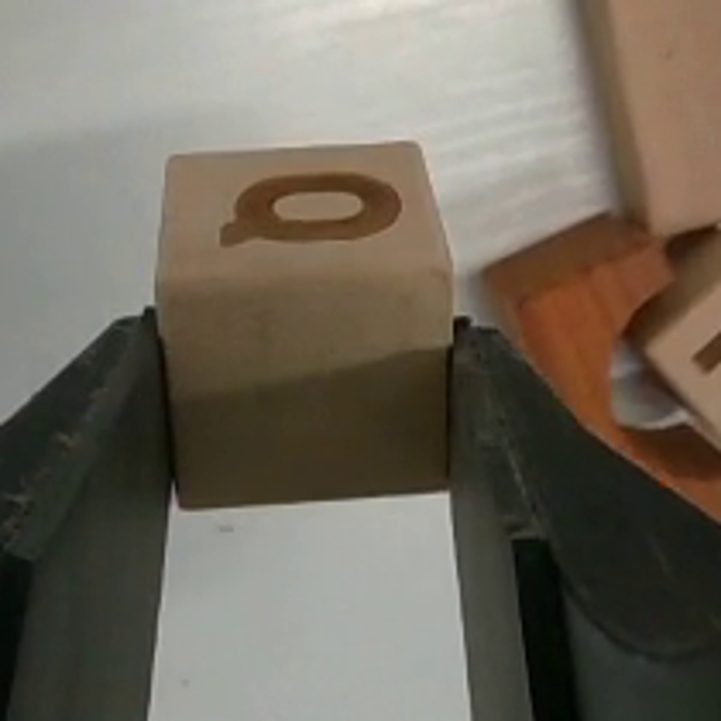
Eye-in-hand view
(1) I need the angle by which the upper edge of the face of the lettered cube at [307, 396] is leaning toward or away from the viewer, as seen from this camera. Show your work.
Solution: Normal (right, down, forward): [0.05, 0.54, -0.84]
Result: toward by 35 deg
